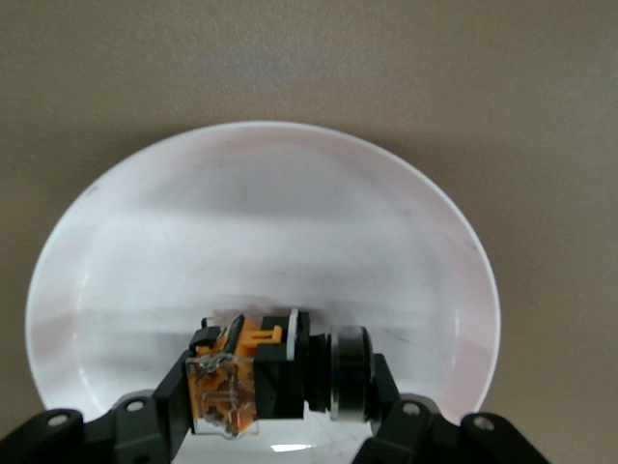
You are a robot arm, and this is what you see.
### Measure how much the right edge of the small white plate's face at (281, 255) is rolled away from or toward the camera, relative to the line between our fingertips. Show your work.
Normal (right, down, forward): x=0.05, y=0.30, z=-0.95
Line between the fingertips: x=1.00, y=-0.01, z=0.00
Result: away from the camera by 3°

